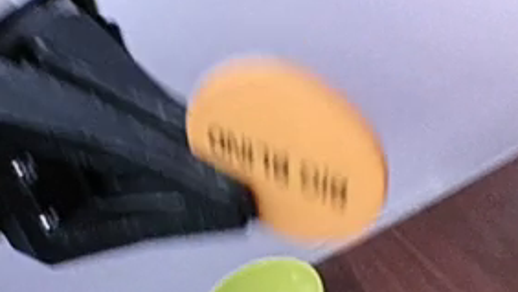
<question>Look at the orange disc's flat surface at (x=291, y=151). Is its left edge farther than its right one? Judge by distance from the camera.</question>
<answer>yes</answer>
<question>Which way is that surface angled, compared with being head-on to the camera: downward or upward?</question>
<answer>down</answer>
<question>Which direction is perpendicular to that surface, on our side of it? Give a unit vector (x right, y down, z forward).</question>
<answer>[-0.50, 0.51, -0.70]</answer>
